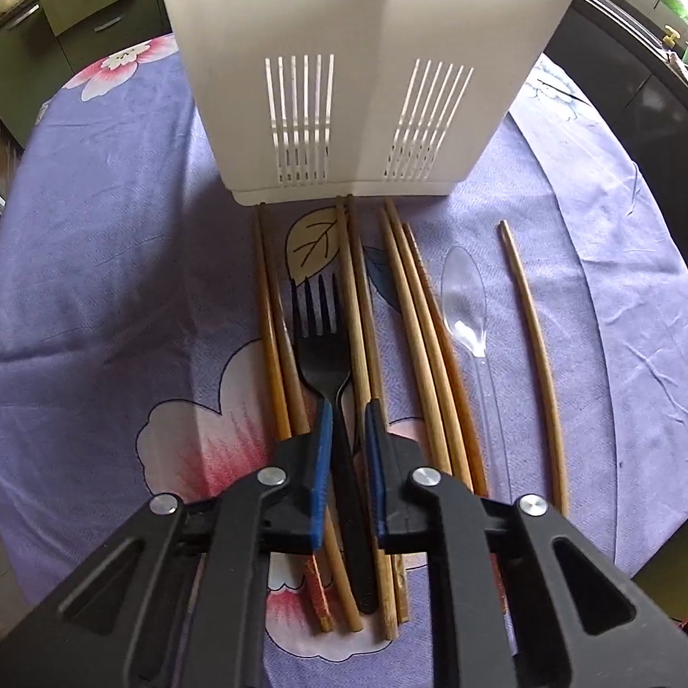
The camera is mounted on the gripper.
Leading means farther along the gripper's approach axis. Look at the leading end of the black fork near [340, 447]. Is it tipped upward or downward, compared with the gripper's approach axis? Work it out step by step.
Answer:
Ends: upper [314, 276]; lower [369, 613]
Axis, lower to upper (right, down, forward): x=-0.15, y=-0.97, z=0.21
Fingers: x=0.00, y=-0.31, z=0.95
Result: up
